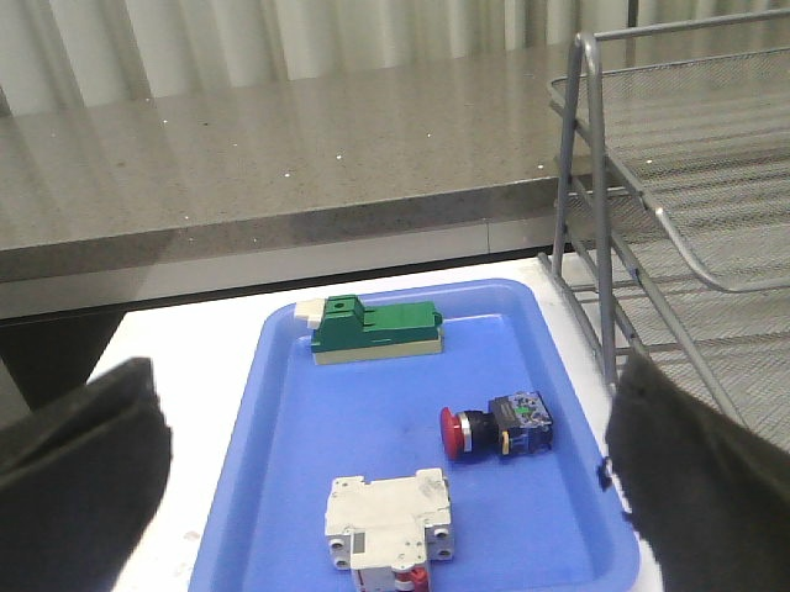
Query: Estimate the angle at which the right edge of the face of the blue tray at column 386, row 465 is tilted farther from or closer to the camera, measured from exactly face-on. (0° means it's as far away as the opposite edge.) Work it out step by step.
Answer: Normal (right, down, forward): [-0.13, -0.83, -0.54]
Result: closer to the camera by 10°
